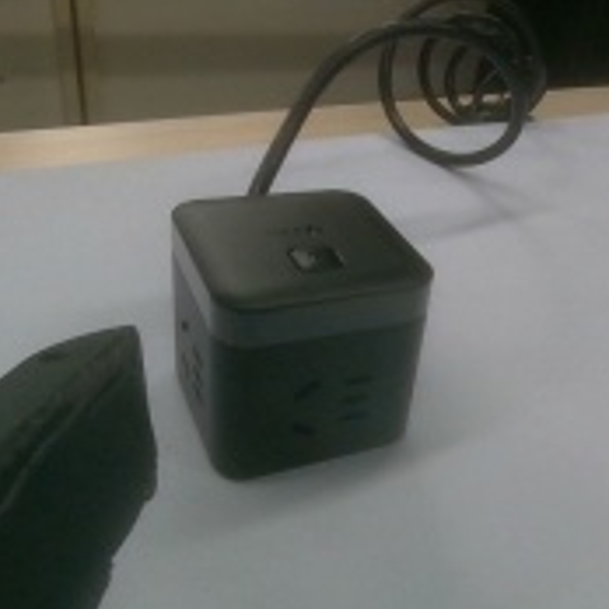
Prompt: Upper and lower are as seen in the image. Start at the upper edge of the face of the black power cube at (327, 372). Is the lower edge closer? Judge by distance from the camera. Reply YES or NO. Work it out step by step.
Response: Normal (right, down, forward): [0.32, 0.53, -0.78]
Result: NO

